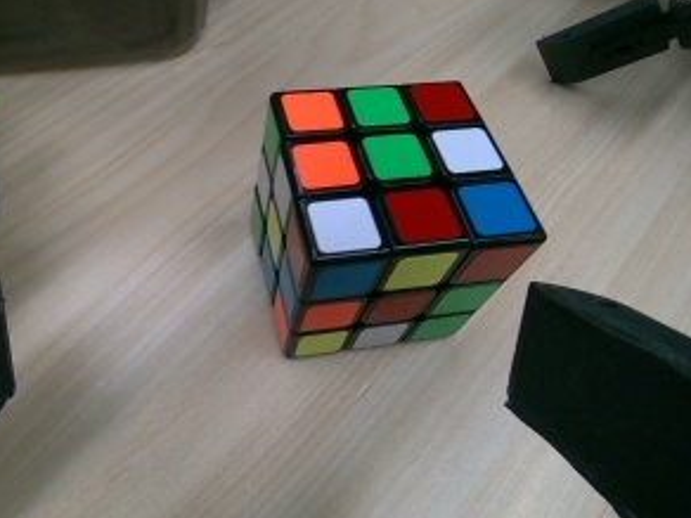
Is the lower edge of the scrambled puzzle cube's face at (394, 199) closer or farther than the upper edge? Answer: closer
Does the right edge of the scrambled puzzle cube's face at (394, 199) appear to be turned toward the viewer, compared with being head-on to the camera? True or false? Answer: false
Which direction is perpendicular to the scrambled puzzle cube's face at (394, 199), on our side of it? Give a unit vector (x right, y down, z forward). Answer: [0.22, -0.52, -0.82]
